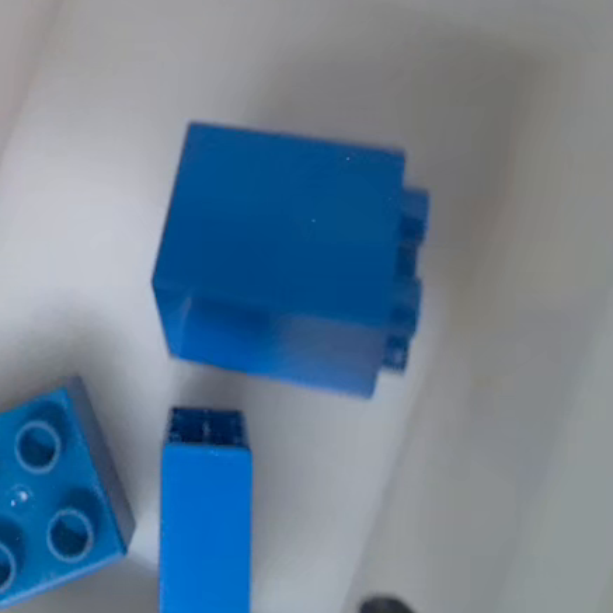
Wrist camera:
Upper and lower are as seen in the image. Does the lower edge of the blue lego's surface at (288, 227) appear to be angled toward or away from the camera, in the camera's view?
toward
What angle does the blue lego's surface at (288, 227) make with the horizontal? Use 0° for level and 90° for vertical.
19°
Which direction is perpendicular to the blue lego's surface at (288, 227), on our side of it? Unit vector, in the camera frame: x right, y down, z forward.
x=0.00, y=-0.28, z=-0.96
